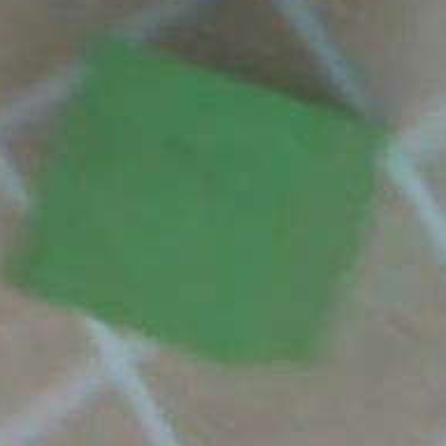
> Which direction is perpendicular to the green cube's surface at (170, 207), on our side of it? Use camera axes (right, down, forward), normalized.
x=-0.34, y=-0.05, z=-0.94
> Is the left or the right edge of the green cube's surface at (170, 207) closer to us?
right
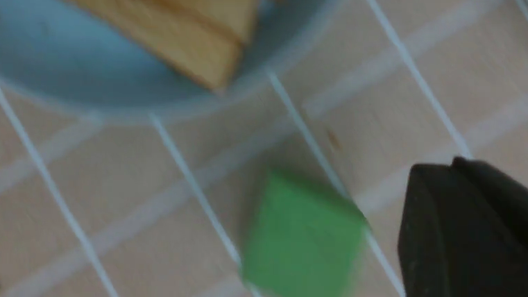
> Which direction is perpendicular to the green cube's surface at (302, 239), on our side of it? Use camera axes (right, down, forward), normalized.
x=0.03, y=0.15, z=-0.99
